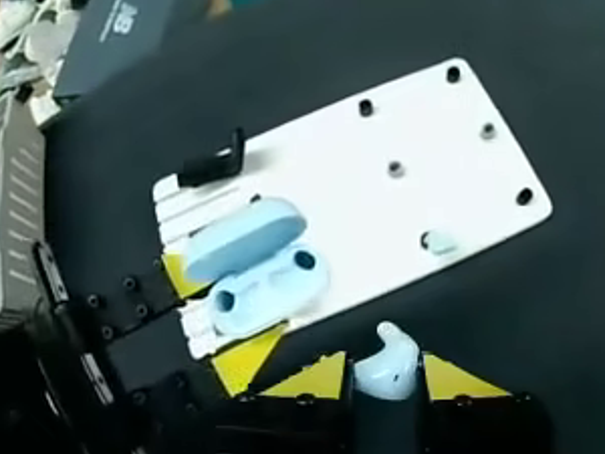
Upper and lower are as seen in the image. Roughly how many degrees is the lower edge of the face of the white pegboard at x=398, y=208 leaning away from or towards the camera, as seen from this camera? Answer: 18° towards
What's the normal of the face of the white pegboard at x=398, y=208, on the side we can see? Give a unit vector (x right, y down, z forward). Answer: [-0.25, -0.27, -0.93]
